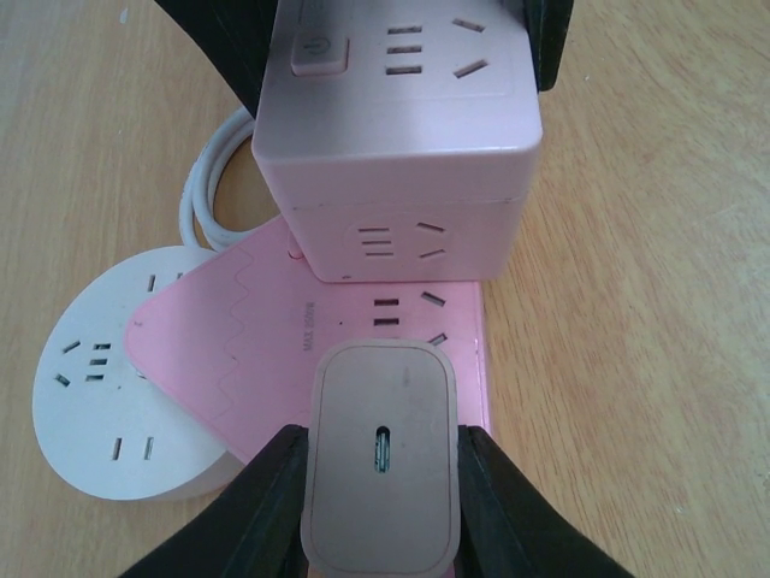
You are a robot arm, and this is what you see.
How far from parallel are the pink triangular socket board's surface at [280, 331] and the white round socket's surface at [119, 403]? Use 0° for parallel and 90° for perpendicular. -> 1°
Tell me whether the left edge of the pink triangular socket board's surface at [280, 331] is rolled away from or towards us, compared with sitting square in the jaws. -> away from us
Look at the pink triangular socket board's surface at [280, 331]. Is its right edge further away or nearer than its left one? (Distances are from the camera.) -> nearer
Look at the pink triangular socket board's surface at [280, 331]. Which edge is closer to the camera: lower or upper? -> the lower edge
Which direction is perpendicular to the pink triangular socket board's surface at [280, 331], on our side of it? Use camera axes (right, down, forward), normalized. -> (-0.17, -0.37, -0.91)
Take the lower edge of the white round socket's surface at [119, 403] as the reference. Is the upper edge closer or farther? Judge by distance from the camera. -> farther
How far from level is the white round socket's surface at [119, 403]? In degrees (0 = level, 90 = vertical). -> 15°
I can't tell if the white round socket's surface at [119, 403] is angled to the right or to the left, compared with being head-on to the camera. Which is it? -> to the left
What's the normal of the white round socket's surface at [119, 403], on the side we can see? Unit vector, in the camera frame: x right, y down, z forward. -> (-0.16, -0.34, -0.92)
